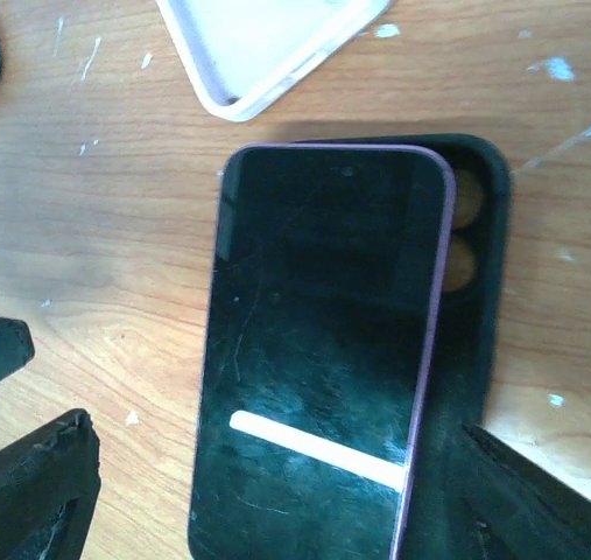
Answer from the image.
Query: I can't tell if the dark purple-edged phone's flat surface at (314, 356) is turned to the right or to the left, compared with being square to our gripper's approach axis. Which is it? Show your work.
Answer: Normal (right, down, forward): x=-0.47, y=0.04, z=-0.88
Fingers: x=-0.04, y=-0.47, z=0.88
Result: To the left.
